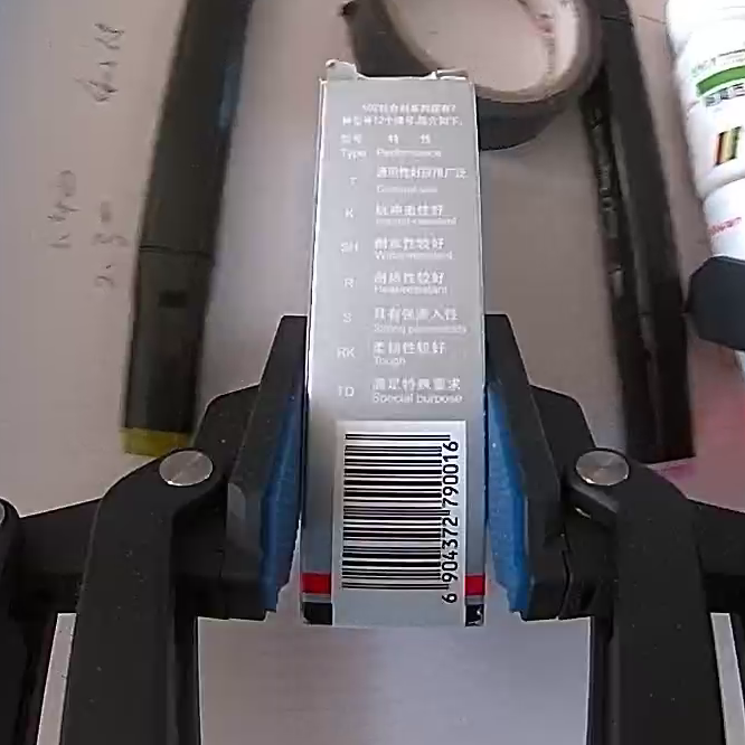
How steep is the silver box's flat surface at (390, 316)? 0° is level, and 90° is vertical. 12 degrees
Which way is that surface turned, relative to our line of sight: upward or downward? up
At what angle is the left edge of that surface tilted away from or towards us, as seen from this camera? towards by 4 degrees
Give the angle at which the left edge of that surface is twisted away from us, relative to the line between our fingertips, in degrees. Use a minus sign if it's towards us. -2
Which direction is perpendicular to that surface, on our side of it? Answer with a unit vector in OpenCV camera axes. x=0.03, y=-0.14, z=-0.99
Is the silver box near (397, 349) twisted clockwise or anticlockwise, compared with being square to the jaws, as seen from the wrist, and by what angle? clockwise by 2 degrees
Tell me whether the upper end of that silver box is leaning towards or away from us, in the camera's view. away
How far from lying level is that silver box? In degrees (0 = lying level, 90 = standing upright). 2 degrees
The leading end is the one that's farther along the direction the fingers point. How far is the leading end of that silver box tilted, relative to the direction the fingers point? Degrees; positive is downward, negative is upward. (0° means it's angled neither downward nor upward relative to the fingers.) -50
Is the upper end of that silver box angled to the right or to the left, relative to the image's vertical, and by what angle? right by 2 degrees
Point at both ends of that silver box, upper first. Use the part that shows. (405, 66) and (388, 628)
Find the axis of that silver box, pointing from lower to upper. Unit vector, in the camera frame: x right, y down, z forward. x=0.04, y=-0.99, z=0.13
